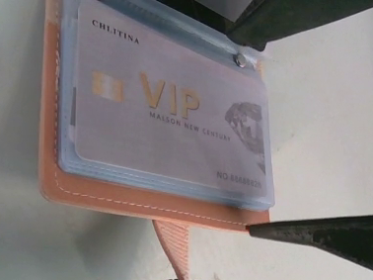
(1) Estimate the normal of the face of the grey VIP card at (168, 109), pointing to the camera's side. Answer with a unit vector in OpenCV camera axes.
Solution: [0.60, -0.32, -0.73]
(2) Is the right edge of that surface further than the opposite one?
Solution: yes
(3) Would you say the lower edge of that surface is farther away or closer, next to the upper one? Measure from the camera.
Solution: closer
